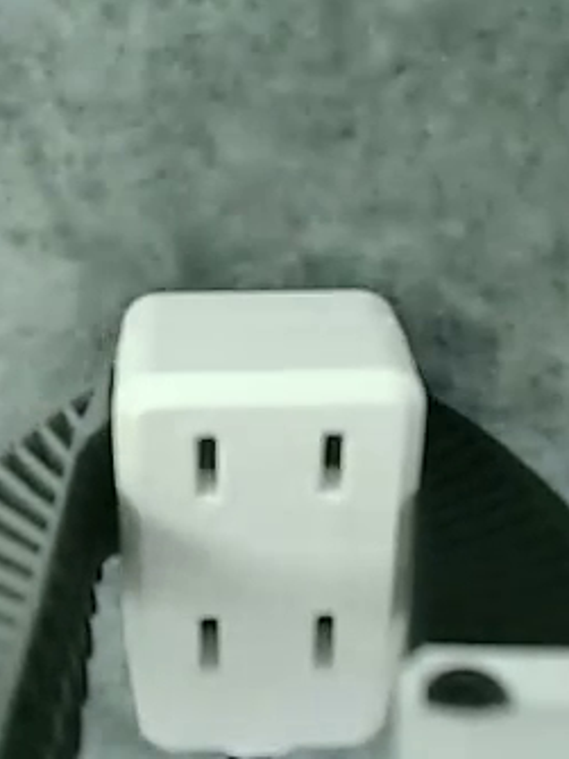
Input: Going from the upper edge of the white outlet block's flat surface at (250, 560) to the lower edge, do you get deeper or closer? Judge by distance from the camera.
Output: Deeper
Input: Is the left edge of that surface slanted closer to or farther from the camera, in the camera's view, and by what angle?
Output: Closer by 1 degree
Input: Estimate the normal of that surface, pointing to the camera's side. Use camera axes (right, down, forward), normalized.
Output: (0.05, 0.53, -0.85)
